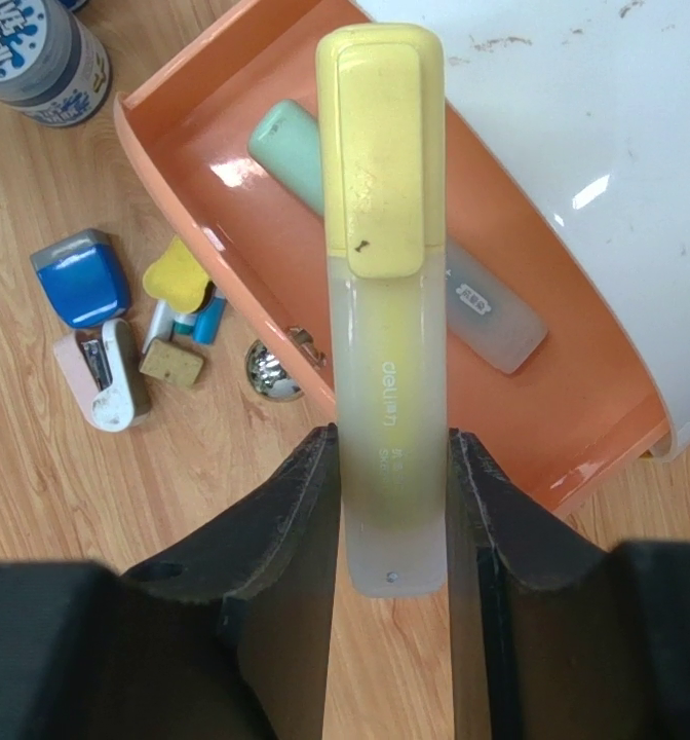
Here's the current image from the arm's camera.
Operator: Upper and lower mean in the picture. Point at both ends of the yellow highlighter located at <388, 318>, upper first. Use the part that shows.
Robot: <381, 23> and <395, 597>
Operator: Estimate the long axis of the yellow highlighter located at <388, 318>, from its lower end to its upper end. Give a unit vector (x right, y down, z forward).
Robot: x=-0.04, y=-0.94, z=-0.33
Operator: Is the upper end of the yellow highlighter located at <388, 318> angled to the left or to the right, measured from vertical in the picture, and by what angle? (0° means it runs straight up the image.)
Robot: 1° left.
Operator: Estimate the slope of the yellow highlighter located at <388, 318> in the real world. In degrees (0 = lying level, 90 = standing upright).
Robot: 16°.
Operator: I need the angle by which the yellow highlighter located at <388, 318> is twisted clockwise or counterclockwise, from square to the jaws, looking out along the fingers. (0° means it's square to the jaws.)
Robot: 1° CCW.
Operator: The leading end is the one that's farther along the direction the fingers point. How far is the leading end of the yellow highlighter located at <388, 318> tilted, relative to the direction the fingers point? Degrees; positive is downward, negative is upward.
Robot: -59
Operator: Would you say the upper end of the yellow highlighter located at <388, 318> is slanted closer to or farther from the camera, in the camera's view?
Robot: Closer.
